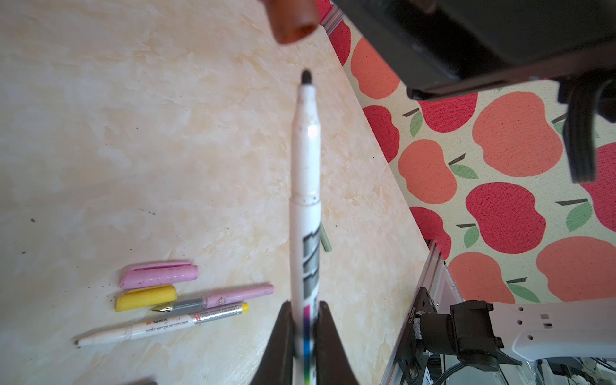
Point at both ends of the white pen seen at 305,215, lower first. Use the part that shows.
304,384 and 306,69
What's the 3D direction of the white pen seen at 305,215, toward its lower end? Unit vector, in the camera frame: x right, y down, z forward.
[-0.01, 0.94, 0.33]
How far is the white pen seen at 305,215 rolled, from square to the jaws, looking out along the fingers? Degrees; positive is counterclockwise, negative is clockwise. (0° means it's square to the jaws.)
0
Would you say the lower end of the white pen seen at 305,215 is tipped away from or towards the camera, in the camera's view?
away
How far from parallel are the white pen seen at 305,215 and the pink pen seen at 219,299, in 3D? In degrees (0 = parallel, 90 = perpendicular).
71°
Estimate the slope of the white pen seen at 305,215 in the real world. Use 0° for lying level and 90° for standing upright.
33°
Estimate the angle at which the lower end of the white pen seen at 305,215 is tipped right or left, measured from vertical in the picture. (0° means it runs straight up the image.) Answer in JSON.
{"direction": "none", "degrees": 0}
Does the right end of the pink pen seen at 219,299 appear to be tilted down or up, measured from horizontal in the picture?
up
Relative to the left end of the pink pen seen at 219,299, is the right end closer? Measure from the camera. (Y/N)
N
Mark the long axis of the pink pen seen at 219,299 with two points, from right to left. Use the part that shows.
274,287 and 151,313
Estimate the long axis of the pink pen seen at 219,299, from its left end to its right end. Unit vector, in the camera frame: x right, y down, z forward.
[0.73, 0.11, 0.67]
